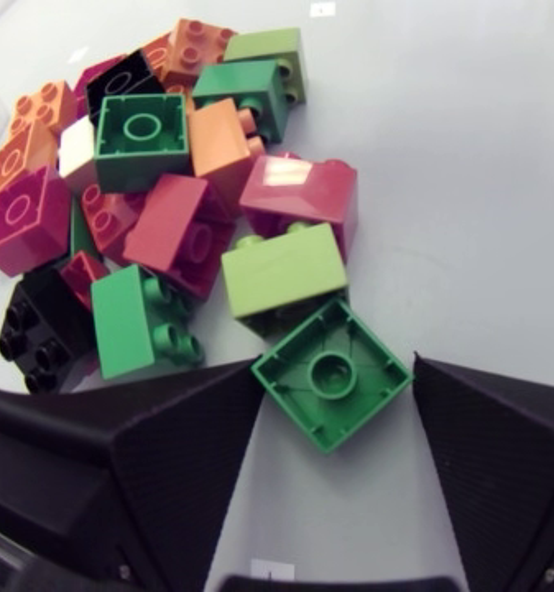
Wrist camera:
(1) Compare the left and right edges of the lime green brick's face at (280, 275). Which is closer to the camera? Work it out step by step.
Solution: Normal (right, down, forward): x=-0.21, y=-0.26, z=-0.94
Result: the right edge
